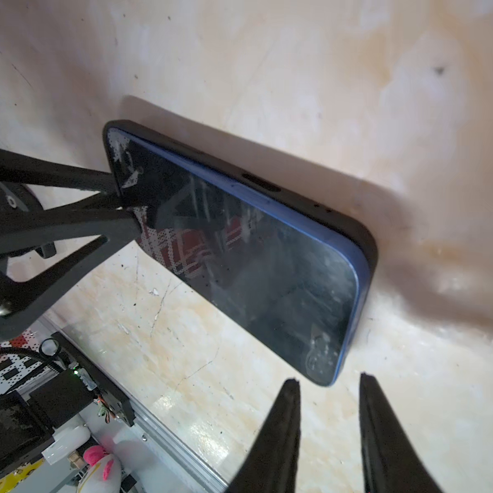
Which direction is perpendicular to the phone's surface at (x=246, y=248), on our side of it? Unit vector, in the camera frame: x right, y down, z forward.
[-0.70, 0.42, -0.57]

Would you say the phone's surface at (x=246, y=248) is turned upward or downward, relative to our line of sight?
Down.

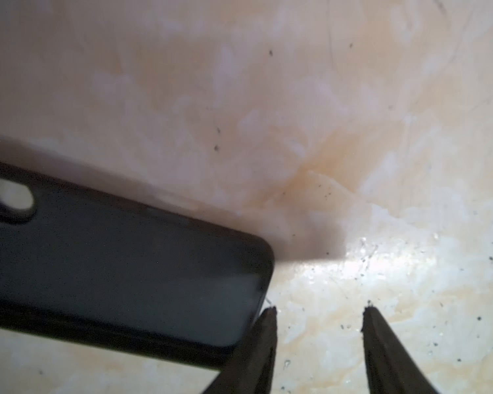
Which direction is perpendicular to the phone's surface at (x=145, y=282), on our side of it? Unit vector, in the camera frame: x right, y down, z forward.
[-0.22, 0.27, -0.94]

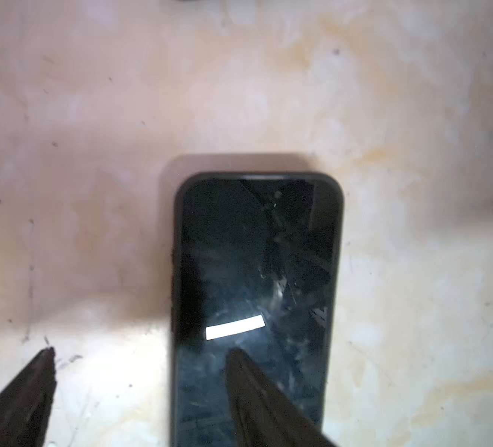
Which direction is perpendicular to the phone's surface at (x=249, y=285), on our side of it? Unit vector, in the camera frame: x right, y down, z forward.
[0.43, 0.16, -0.89]

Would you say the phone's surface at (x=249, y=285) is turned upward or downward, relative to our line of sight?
Down.

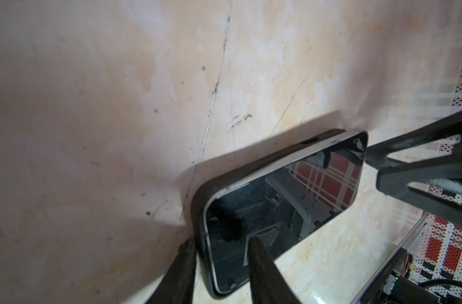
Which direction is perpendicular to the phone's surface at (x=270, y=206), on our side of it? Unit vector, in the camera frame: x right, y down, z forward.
[0.52, 0.21, -0.83]

